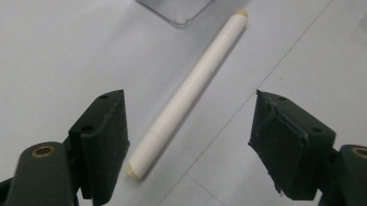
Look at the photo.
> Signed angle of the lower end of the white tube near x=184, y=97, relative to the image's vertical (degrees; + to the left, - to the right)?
35
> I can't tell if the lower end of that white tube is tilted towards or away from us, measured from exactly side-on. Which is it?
towards us
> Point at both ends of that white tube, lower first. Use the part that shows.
x=130, y=175 and x=245, y=10
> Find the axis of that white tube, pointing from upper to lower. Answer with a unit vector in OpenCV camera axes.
(-0.53, 0.77, -0.36)
